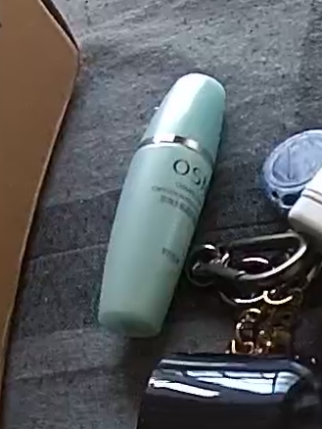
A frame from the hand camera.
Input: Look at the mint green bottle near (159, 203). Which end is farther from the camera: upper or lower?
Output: Upper.
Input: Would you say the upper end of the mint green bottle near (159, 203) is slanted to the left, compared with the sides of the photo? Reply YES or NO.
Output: NO
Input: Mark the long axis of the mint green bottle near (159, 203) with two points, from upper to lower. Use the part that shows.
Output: (204, 74) and (125, 335)
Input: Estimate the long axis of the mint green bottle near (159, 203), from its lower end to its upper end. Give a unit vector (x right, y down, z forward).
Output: [0.23, -0.86, 0.45]
